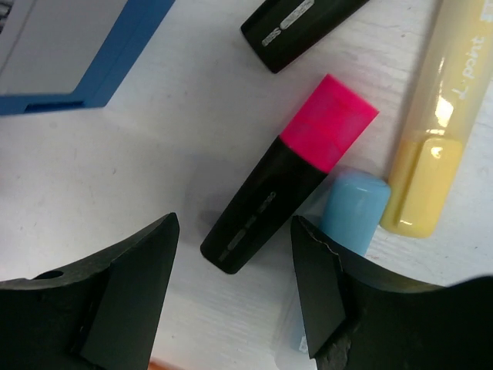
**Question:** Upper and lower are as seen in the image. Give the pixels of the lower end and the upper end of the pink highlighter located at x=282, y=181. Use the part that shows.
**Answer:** x=213, y=264 and x=355, y=94

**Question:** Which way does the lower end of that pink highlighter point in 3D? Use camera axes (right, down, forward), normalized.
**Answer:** [-0.56, 0.73, 0.40]

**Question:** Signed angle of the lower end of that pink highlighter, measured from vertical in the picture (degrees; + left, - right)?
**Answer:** 40

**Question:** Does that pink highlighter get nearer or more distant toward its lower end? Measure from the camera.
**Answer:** More distant

